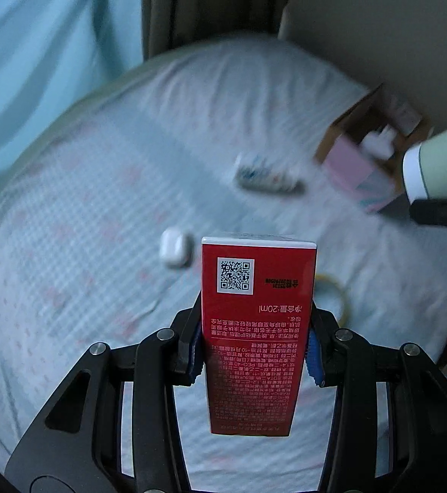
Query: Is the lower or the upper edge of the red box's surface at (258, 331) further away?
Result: lower
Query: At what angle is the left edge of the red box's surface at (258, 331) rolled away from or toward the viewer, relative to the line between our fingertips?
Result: 1 degree toward
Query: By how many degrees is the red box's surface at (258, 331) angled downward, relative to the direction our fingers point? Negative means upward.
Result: -14
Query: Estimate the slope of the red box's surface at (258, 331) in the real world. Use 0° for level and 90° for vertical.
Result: 22 degrees
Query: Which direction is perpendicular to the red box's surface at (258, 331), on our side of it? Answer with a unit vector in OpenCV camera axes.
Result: [-0.12, 0.08, -0.99]
